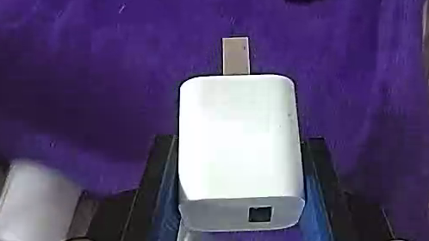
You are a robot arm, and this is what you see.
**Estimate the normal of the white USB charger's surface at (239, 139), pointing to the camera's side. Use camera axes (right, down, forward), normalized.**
x=-0.07, y=-0.38, z=-0.92

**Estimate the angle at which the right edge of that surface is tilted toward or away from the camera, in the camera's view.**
Toward the camera by 2 degrees

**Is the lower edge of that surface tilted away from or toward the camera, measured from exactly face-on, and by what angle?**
Toward the camera by 20 degrees

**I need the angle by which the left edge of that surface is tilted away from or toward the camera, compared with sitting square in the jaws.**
Away from the camera by 2 degrees

